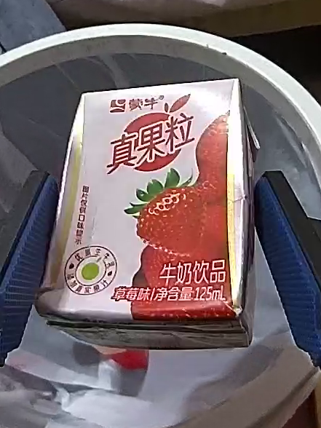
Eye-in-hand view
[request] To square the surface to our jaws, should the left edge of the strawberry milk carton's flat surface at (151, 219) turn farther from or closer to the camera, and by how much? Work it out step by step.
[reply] Normal (right, down, forward): (-0.22, -0.44, -0.87)
Line between the fingertips: (1.00, 0.00, 0.03)
Result: Turn it closer to the camera by 14°.
